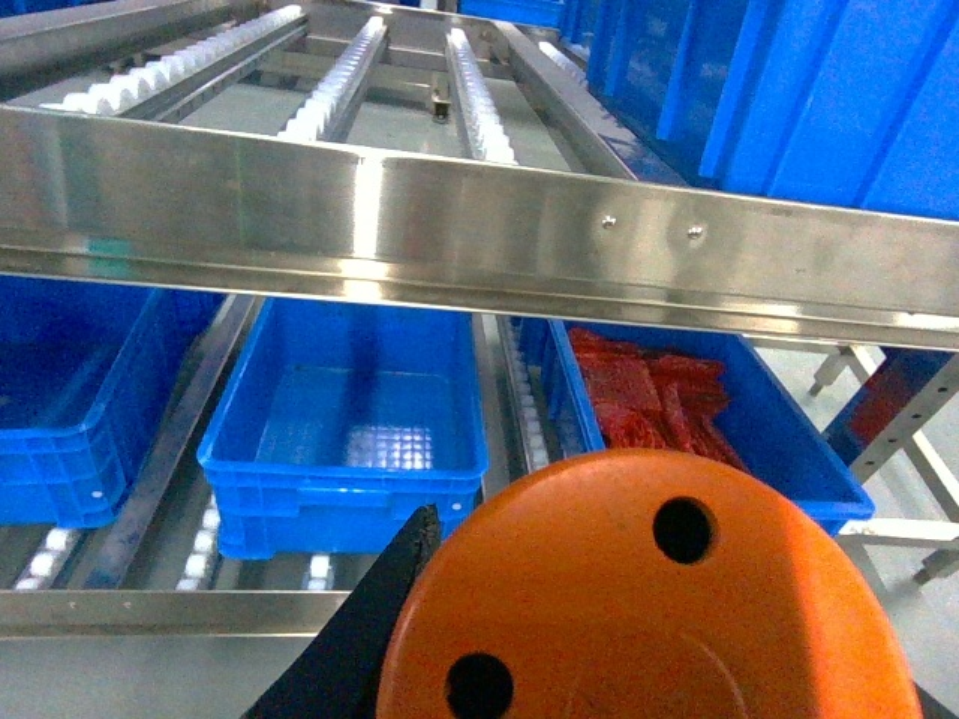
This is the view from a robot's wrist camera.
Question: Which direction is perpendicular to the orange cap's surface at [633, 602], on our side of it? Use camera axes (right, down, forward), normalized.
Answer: (-0.08, -0.27, -0.96)

